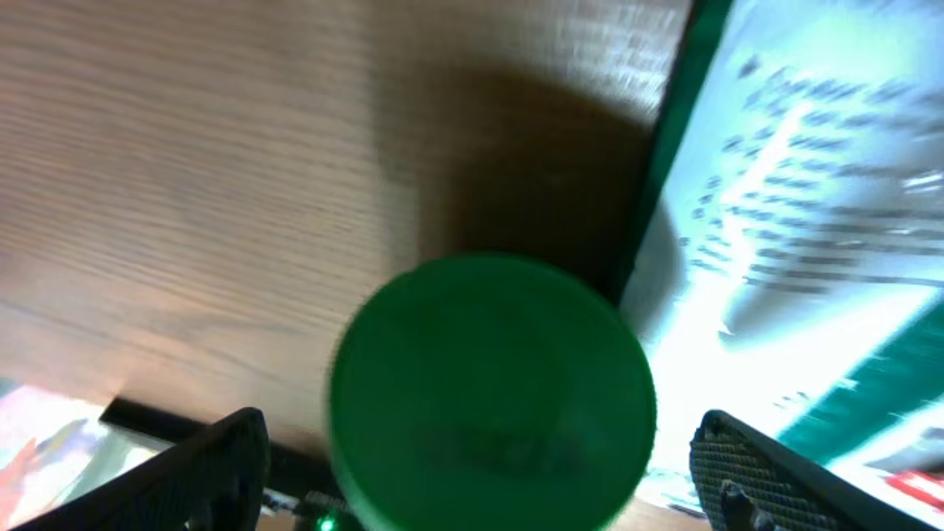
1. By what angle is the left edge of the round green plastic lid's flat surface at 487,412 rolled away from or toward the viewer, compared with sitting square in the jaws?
Toward by 1 deg
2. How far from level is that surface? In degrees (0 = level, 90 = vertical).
74 deg
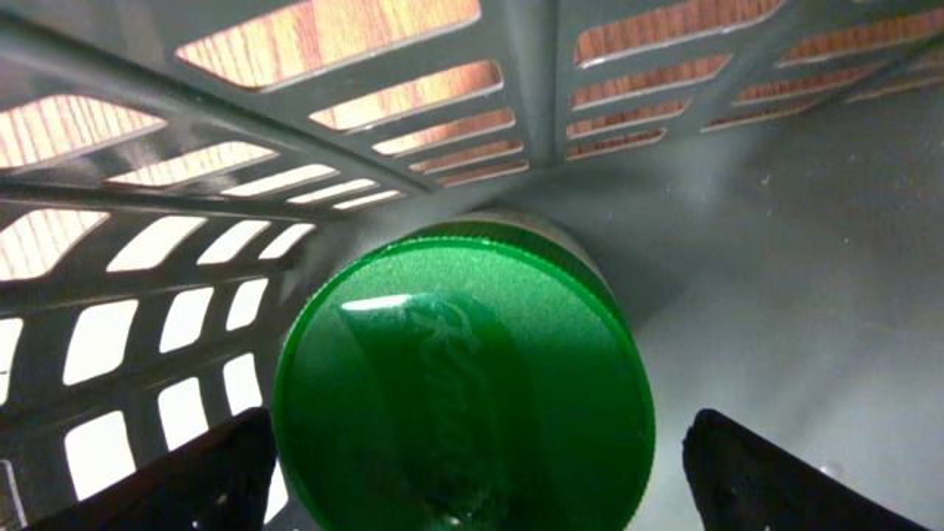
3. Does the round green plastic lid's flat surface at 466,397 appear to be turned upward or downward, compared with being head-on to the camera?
Down
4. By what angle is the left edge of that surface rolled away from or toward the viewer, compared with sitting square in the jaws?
Away by 7 deg
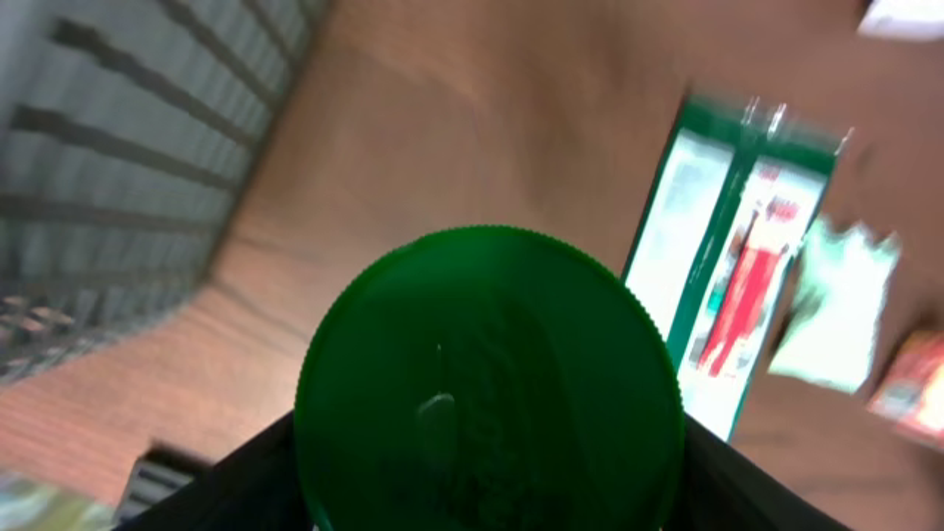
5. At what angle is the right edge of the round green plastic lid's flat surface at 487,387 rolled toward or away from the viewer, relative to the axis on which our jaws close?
Toward by 1 deg
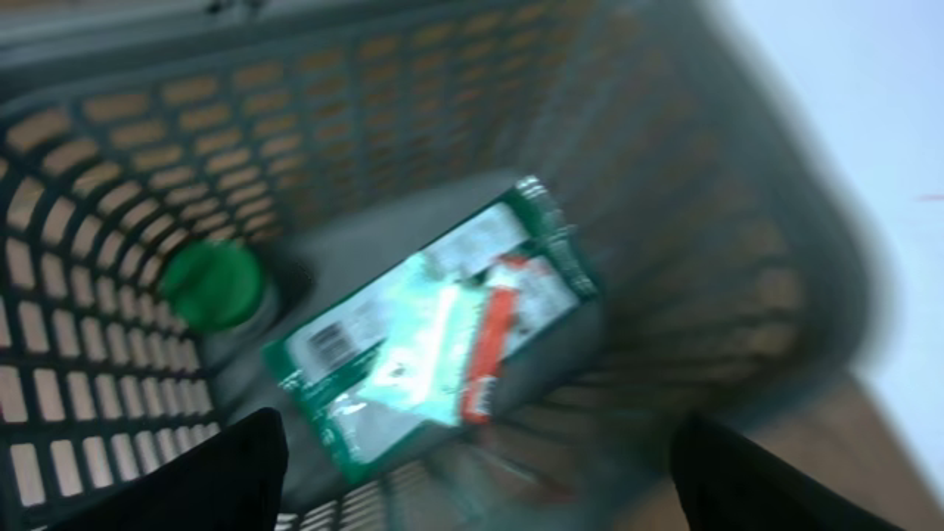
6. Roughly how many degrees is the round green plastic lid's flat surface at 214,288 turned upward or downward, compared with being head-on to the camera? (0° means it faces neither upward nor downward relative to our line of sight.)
Up by 15 deg
